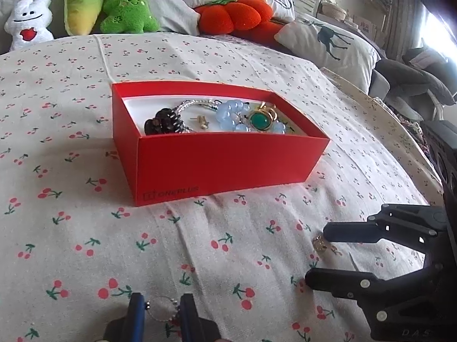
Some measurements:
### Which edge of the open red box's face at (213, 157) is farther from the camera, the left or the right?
the right edge

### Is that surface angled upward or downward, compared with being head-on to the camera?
downward

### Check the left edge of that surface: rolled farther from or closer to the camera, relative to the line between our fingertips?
closer to the camera

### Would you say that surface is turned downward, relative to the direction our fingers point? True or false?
true

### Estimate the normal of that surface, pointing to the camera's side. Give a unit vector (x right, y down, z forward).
x=0.47, y=0.63, z=-0.62

